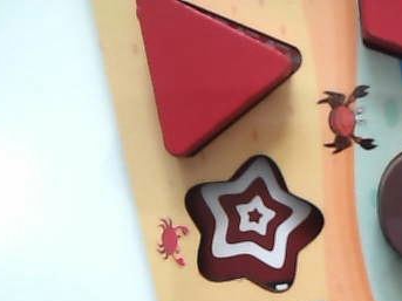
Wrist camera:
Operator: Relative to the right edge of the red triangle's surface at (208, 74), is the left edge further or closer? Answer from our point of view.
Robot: Further
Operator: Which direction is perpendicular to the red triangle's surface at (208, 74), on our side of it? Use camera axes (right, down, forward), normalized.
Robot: [-0.19, 0.05, -0.98]
